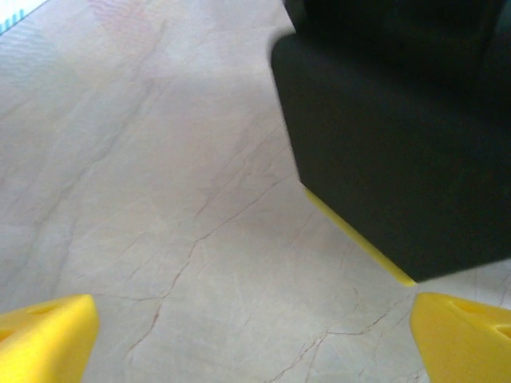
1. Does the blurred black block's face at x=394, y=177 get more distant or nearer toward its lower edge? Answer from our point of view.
more distant
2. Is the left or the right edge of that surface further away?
left
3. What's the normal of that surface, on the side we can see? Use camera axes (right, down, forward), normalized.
x=-0.81, y=0.48, z=-0.34
